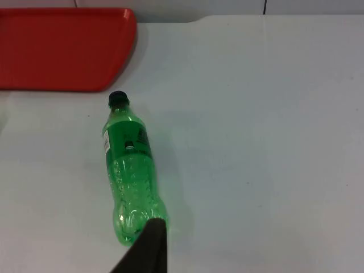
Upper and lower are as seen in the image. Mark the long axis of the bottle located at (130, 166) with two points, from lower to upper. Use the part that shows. (140, 242) and (119, 91)
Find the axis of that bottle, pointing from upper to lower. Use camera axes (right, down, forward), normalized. x=0.21, y=0.67, z=-0.71
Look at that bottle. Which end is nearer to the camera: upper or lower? Lower.
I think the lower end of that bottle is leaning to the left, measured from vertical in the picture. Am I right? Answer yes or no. No.
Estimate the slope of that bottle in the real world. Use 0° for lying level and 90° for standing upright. 4 degrees.
